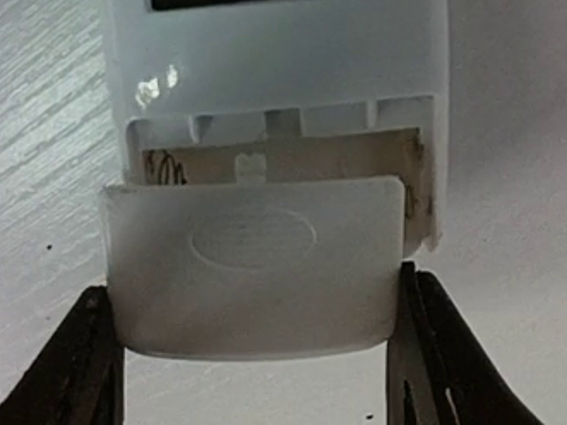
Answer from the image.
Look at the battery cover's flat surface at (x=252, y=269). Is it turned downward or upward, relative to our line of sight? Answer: downward
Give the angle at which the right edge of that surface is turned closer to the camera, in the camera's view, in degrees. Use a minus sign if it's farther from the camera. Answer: 0
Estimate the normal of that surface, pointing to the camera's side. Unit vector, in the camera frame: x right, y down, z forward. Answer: x=0.06, y=0.35, z=-0.93
